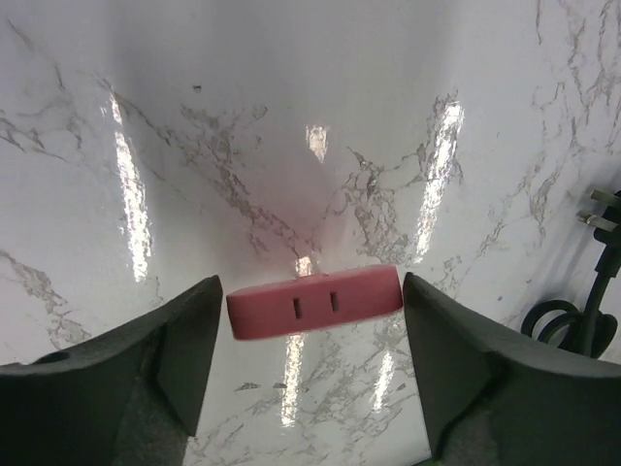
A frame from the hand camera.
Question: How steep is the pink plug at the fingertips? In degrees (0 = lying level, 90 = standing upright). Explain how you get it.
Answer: Ends: right x=401, y=287; left x=229, y=319
Axis, left to right (right, down, forward): x=0.98, y=-0.17, z=0.06
Up: x=0.26, y=0.47, z=-0.85
Result: 7 degrees

